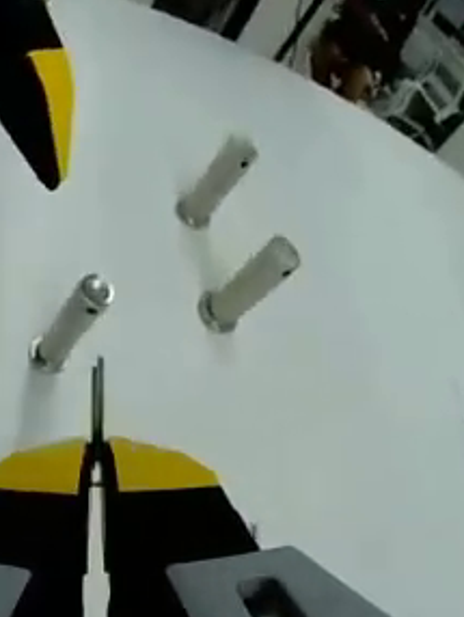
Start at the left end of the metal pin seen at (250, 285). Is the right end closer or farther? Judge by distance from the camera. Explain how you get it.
Ends: right (292, 246); left (206, 323)
Axis, left to right (right, down, forward): x=0.57, y=-0.48, z=-0.66
Result: Closer.
